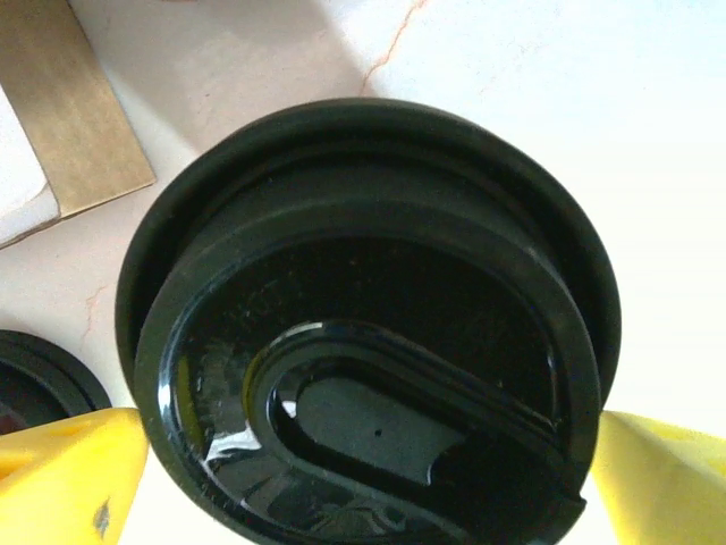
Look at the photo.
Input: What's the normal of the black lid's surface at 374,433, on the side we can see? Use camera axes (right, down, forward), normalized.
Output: [-0.07, 0.36, -0.93]
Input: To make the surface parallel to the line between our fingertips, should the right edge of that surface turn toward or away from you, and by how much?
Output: Turn it away from me by 4 degrees.
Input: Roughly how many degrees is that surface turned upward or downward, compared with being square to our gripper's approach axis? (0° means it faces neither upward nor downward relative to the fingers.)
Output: Up by 6 degrees.
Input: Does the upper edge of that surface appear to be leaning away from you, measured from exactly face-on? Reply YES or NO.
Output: NO
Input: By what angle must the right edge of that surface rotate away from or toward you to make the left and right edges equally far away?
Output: Turn it away from me by 4 degrees.
